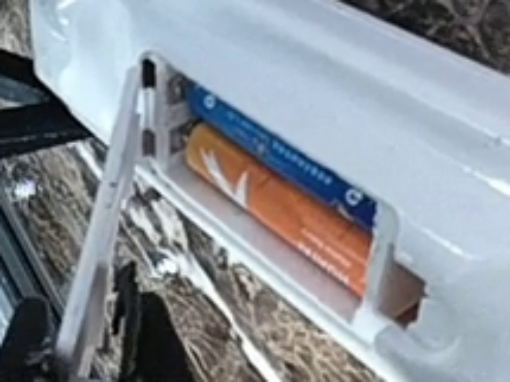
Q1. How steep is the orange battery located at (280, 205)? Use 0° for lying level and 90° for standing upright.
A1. 5 degrees

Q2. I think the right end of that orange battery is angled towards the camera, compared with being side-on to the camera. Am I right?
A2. yes

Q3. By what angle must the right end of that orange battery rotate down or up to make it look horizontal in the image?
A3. turn it 36 degrees up

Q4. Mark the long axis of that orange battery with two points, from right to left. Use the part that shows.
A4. (376, 273) and (186, 137)

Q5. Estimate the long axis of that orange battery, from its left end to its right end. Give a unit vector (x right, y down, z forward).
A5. (0.70, 0.52, -0.48)

